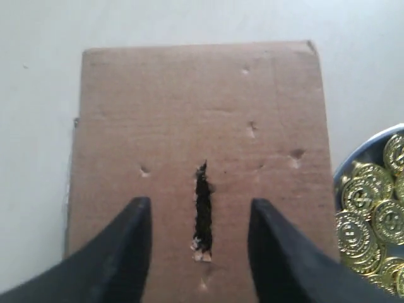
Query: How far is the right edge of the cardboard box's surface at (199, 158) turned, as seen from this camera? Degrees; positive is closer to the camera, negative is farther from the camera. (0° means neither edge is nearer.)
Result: 3
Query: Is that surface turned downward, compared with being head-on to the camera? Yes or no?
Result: No
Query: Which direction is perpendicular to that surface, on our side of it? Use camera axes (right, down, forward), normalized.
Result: [-0.05, -0.19, -0.98]
